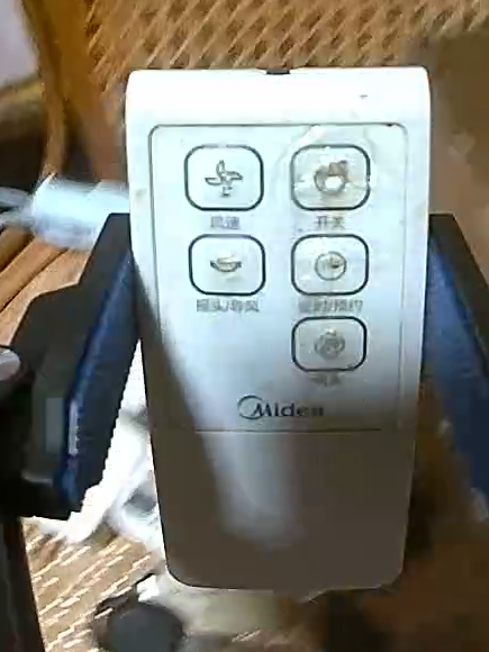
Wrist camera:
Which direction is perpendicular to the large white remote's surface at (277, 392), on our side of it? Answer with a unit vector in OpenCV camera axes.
(-0.04, 0.30, -0.95)
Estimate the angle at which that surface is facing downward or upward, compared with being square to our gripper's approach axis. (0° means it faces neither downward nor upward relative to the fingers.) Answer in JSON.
{"direction": "up", "degrees": 20}
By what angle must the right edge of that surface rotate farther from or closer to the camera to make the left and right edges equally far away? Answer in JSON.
{"turn": "none", "degrees": 0}
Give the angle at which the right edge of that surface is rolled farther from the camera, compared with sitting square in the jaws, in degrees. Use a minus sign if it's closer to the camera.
0
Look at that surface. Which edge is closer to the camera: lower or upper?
the upper edge
